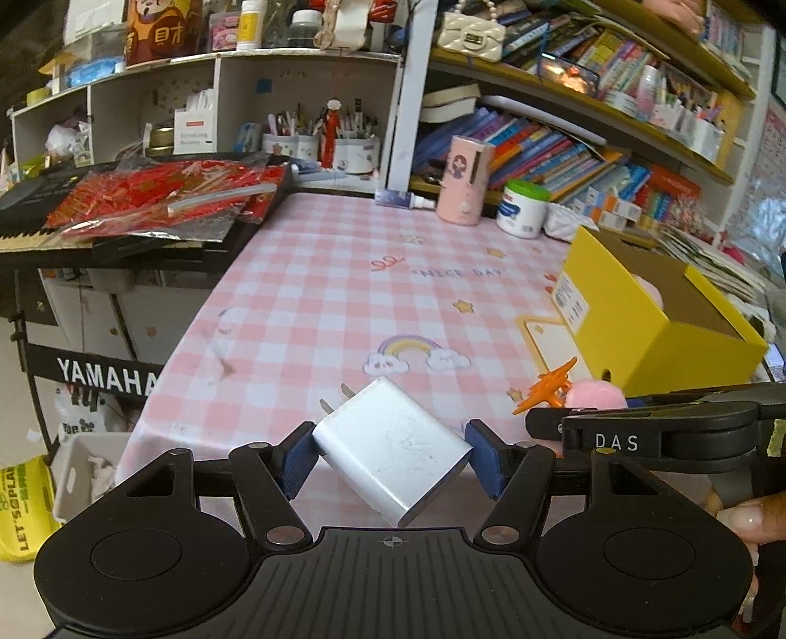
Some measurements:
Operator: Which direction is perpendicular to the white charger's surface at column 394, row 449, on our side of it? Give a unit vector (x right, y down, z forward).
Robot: [0.04, -0.72, -0.69]
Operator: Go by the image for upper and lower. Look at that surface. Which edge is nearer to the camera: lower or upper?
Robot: the lower edge
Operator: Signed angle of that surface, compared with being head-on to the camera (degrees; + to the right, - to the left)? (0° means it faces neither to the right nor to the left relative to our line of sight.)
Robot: 3
